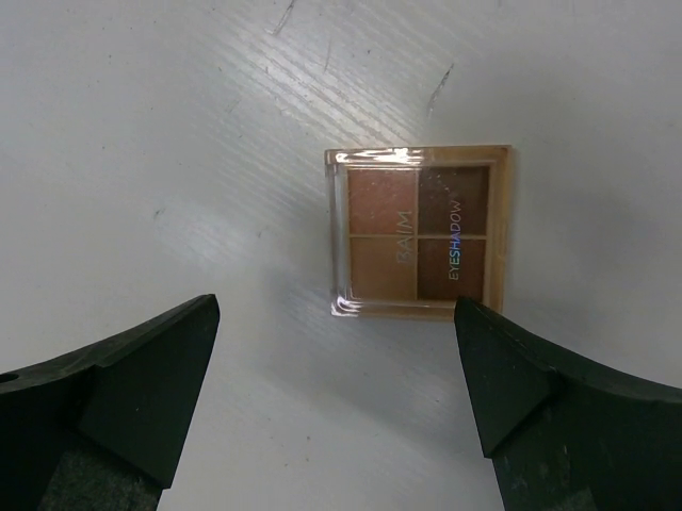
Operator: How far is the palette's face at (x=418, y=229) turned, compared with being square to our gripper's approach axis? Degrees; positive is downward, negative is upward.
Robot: -36
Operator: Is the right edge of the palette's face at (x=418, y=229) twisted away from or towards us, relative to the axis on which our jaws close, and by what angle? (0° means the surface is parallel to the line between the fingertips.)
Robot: 13° towards
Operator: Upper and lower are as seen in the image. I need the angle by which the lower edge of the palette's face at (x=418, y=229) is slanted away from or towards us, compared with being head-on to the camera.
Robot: 11° away
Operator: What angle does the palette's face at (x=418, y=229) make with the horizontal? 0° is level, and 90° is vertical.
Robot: 1°
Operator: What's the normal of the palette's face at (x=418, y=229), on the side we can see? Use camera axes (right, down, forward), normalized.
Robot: x=-0.25, y=0.25, z=-0.94
